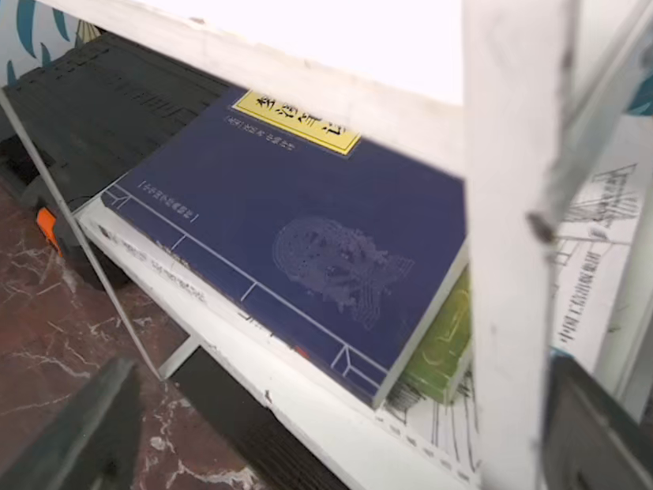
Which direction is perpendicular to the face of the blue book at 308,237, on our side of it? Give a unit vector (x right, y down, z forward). [-0.21, -0.63, -0.75]
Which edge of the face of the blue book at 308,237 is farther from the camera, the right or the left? left
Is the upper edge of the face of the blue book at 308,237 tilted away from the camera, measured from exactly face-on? yes
